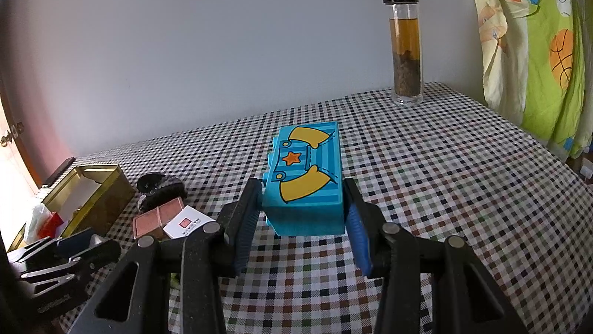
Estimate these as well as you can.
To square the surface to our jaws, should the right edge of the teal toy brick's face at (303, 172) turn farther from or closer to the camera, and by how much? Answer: Turn it farther from the camera by 9 degrees
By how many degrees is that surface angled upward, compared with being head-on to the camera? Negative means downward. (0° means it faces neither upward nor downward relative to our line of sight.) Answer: 41
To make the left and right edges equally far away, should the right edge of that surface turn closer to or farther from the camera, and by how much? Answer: Turn it farther from the camera by 11 degrees
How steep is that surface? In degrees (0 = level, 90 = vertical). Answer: 10 degrees
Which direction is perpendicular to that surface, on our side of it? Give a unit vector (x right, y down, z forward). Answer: x=-0.17, y=-0.67, z=-0.72
